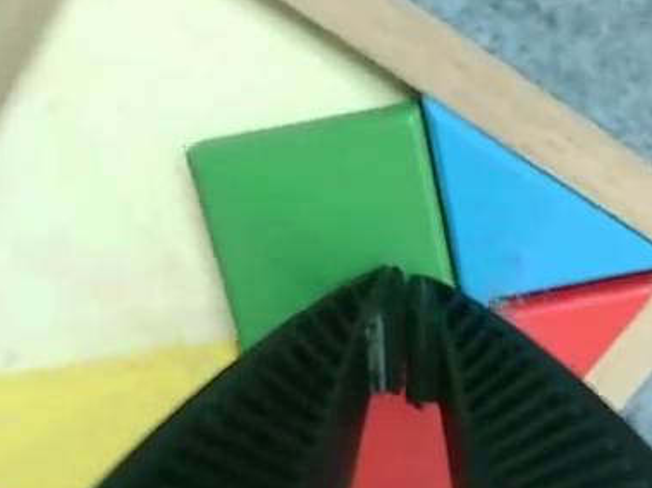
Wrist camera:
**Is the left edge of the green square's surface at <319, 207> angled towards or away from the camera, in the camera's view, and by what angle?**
away by 7 degrees

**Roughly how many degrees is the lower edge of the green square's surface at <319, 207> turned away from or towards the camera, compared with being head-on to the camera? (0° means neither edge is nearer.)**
away by 20 degrees

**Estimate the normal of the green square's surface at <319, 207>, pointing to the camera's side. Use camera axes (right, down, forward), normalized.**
(-0.11, 0.39, -0.92)

